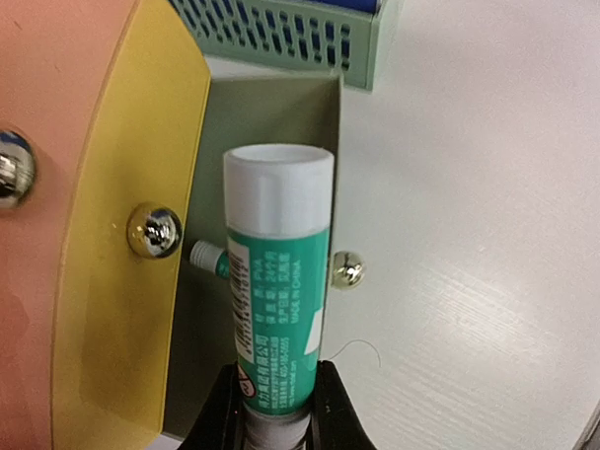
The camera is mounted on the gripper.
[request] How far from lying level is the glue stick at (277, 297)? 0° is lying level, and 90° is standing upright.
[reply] 31°.
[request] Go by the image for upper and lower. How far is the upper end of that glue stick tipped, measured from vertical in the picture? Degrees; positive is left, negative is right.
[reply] 0
